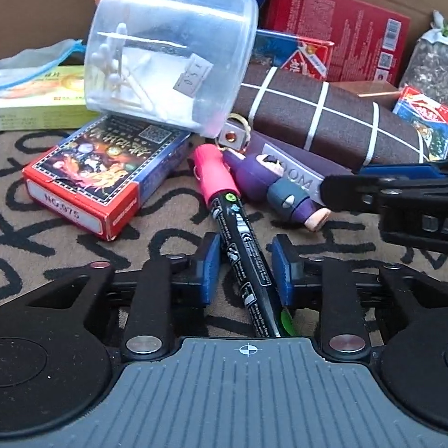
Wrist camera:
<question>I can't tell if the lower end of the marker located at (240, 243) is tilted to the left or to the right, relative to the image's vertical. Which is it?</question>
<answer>to the right</answer>
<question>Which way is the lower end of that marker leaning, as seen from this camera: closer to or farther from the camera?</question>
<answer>closer to the camera</answer>
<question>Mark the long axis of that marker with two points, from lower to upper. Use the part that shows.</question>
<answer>(281, 340) and (201, 144)</answer>
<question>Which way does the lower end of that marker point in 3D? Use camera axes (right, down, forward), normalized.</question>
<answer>[0.25, 0.68, -0.69]</answer>
